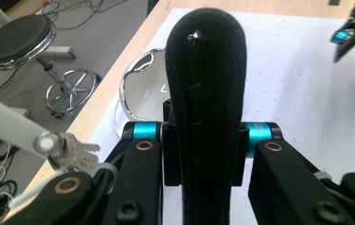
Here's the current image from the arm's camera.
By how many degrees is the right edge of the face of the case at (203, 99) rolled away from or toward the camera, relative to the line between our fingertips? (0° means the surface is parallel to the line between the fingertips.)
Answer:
4° toward
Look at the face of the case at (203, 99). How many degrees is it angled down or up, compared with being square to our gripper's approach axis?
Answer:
3° down
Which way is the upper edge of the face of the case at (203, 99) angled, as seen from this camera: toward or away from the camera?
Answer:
toward
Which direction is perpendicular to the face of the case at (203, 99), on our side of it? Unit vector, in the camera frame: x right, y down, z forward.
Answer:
[-0.07, 0.35, -0.93]
